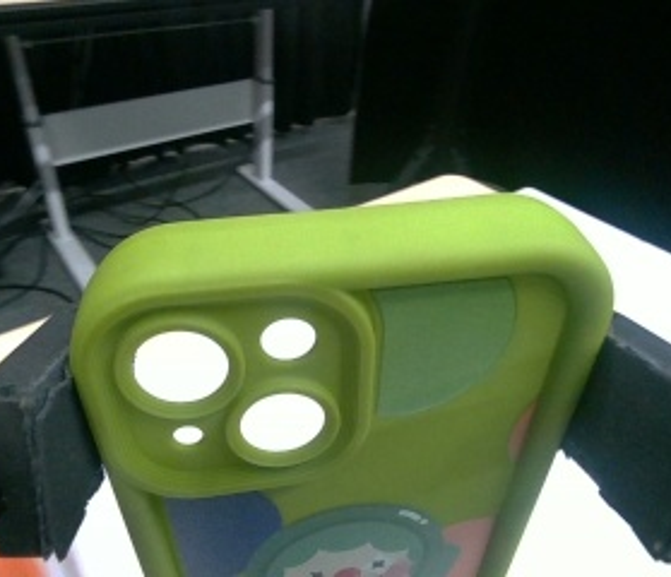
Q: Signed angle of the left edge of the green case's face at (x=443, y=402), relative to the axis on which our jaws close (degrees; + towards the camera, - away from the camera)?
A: 6
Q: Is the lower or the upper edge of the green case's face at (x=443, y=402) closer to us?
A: The upper edge
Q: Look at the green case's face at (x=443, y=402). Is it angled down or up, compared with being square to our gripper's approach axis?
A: Down
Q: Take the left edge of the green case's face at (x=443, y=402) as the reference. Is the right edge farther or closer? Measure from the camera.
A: Farther
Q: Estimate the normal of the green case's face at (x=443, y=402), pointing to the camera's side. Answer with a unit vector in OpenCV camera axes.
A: [0.19, 0.52, -0.84]
